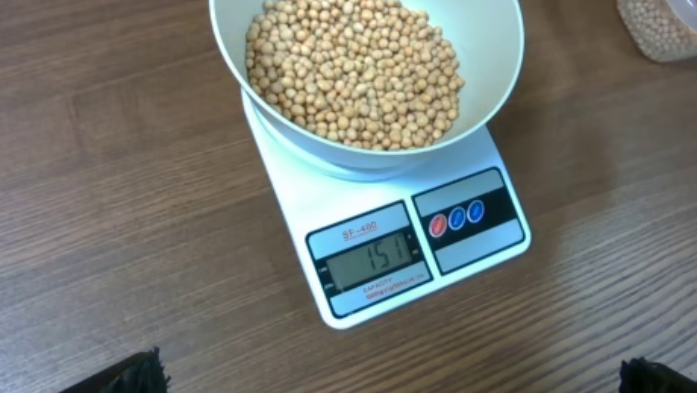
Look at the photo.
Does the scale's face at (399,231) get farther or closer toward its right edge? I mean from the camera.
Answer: farther
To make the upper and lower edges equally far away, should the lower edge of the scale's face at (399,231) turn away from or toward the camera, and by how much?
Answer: turn it away from the camera by 7°
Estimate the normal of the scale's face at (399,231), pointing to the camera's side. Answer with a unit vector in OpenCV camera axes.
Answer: (0.15, -0.18, -0.97)
